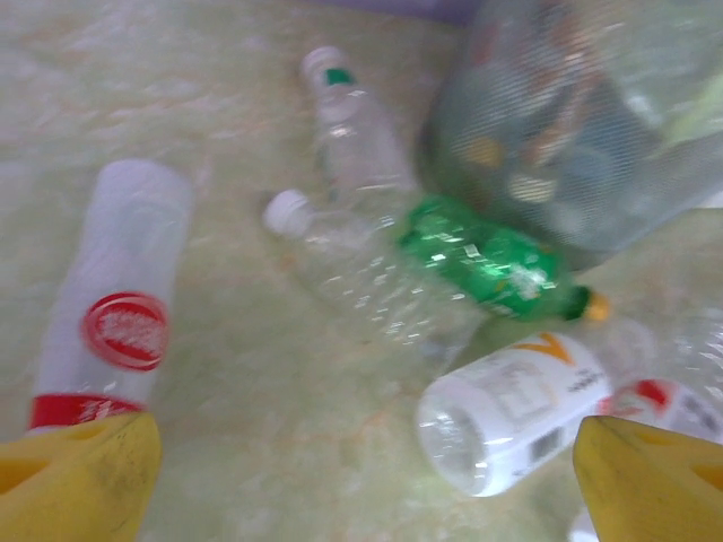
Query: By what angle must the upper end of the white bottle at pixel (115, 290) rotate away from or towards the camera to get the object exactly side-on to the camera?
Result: Turn it 29 degrees towards the camera
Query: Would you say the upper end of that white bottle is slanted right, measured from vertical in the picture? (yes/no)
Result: Yes
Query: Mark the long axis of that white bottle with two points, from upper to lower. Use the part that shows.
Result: (146, 160) and (82, 431)
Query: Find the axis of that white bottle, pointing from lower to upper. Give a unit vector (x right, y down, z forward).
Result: [-0.08, -0.85, 0.52]
